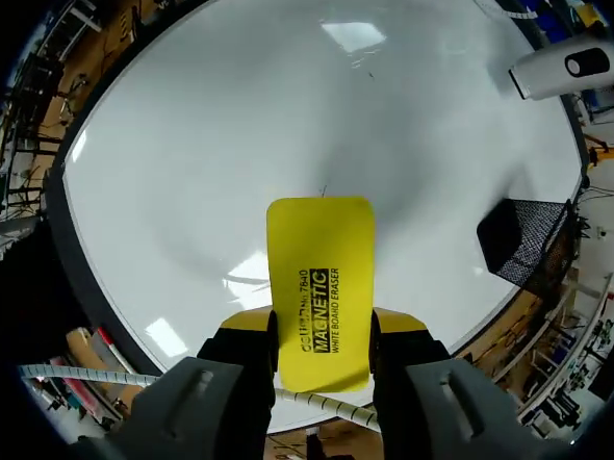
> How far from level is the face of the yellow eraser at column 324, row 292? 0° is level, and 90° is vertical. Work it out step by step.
Normal (right, down, forward): (-0.09, 0.01, -1.00)
Up: (-0.02, 0.16, -0.99)
Result: 10 degrees
